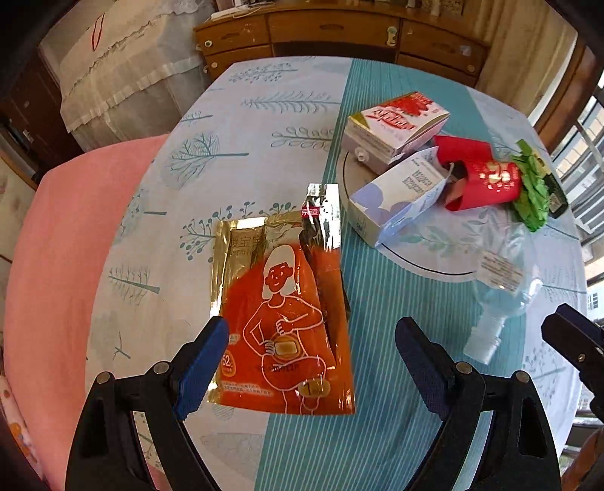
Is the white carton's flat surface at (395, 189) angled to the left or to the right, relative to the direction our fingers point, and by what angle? 0°.
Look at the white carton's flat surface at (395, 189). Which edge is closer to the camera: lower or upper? Lower.
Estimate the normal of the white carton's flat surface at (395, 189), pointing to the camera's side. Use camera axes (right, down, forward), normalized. [-0.02, -0.25, -0.97]
